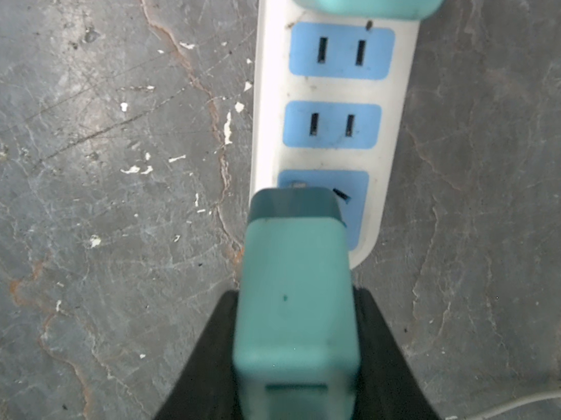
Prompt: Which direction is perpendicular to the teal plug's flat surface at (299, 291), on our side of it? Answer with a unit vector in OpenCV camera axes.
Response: x=-0.04, y=-0.60, z=-0.80

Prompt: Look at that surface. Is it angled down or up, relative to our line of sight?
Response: up

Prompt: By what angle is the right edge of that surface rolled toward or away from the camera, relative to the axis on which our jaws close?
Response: toward the camera by 1 degree

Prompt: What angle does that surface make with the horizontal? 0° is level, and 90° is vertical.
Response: 72 degrees

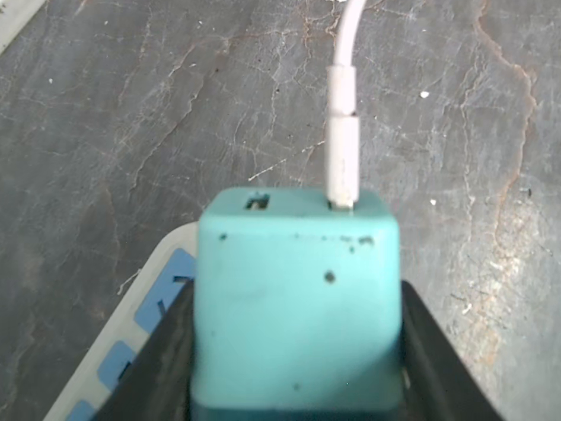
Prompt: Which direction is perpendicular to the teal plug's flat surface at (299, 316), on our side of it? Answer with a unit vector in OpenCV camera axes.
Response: x=-0.05, y=0.23, z=-0.97

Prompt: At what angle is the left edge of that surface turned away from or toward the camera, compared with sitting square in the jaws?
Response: away from the camera by 1 degree

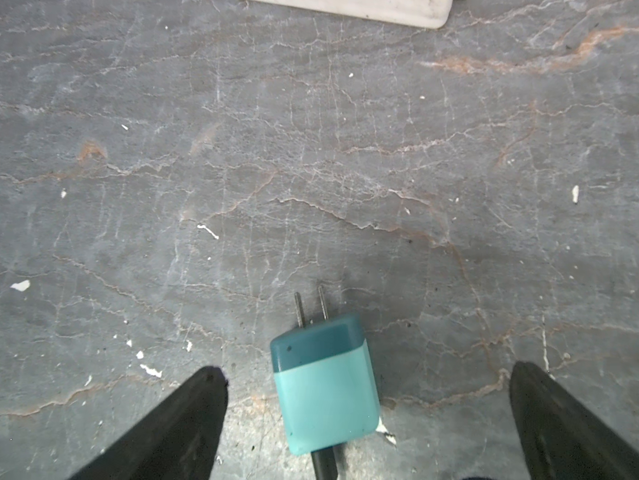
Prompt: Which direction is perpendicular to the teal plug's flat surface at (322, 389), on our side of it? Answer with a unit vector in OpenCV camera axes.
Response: x=-0.22, y=-0.08, z=-0.97

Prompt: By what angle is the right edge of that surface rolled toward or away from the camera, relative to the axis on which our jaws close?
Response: toward the camera by 4 degrees

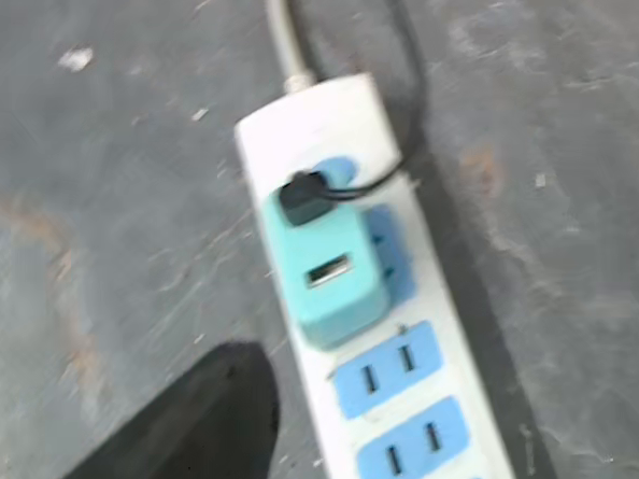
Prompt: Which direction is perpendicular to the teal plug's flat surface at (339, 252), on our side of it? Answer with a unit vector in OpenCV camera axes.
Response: x=-0.12, y=-0.01, z=-0.99

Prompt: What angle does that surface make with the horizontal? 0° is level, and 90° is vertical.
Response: 14 degrees

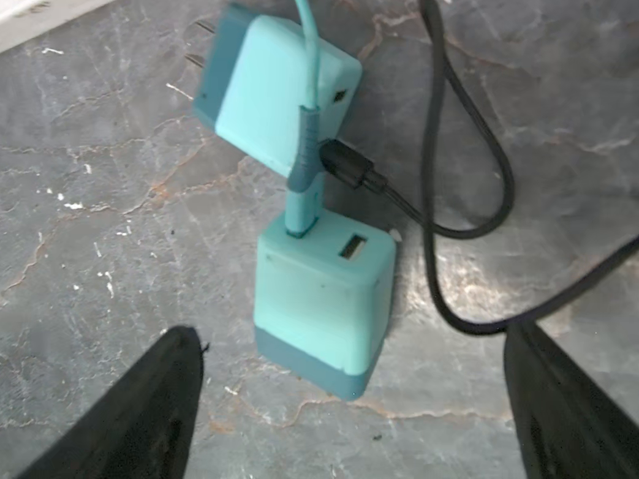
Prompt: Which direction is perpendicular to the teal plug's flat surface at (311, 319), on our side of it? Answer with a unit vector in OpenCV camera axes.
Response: x=-0.46, y=0.42, z=-0.78

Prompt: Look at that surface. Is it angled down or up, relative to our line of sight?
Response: down

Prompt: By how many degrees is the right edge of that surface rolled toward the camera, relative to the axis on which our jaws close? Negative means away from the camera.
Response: 24

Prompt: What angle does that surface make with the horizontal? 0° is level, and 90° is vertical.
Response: 5 degrees

